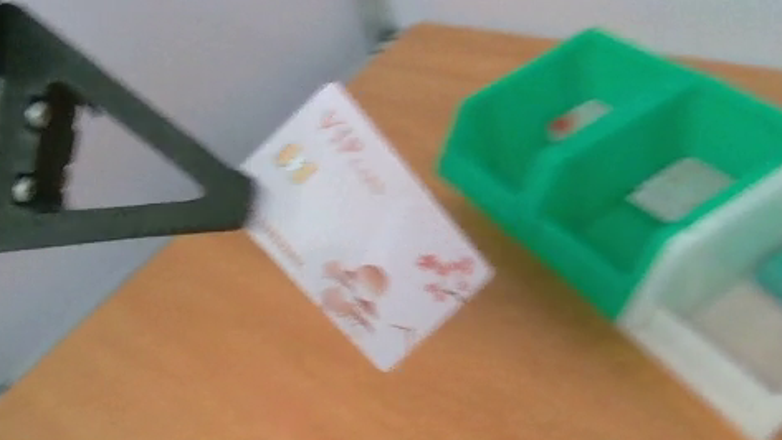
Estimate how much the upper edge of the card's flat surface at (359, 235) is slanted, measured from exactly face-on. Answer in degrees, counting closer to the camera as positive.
8

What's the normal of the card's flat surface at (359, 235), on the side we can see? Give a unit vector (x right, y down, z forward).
x=0.09, y=0.12, z=-0.99

